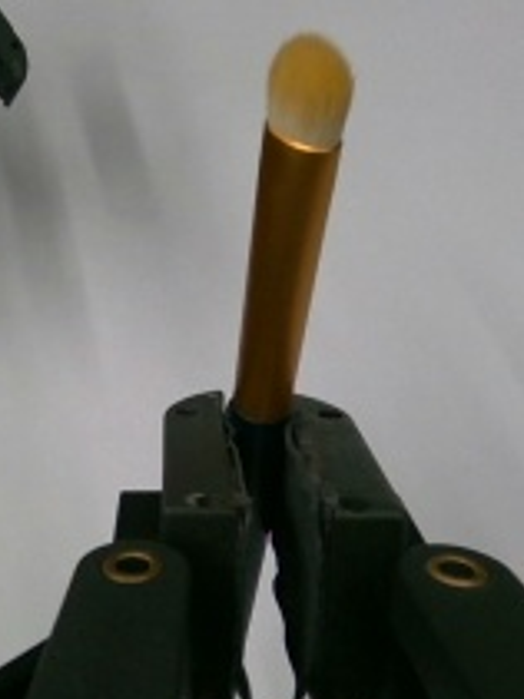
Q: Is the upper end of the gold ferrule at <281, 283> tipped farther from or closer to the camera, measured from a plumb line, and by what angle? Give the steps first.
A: Ends: upper <302, 134>; lower <261, 423>
Axis, lower to upper (right, down, forward): x=0.10, y=-0.80, z=-0.60
Up: x=-0.04, y=-0.58, z=-0.81
Result: farther by 18 degrees
